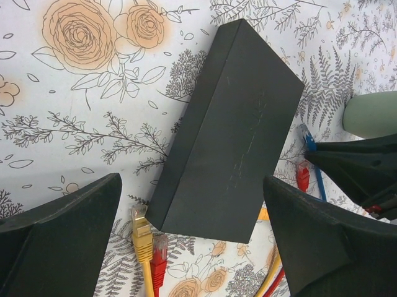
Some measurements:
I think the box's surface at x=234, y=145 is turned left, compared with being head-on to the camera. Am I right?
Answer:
no
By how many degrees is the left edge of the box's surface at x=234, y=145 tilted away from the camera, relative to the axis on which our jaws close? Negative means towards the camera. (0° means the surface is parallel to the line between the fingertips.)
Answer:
-36
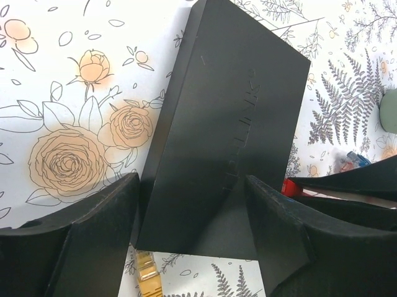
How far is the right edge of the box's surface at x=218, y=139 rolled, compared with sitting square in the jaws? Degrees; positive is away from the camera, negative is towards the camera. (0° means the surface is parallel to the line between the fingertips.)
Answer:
26
